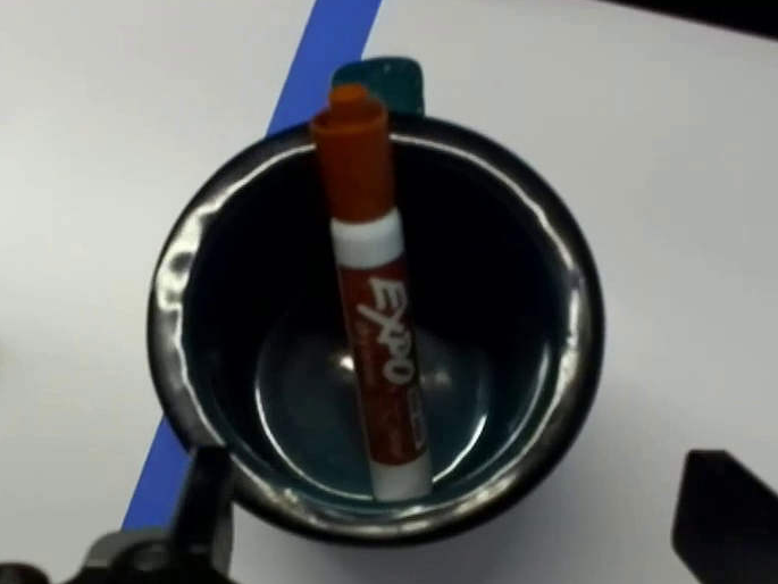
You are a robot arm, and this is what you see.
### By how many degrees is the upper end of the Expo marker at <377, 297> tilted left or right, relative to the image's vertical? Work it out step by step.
Ends: upper <347, 84>; lower <406, 500>
Result: 8 degrees left

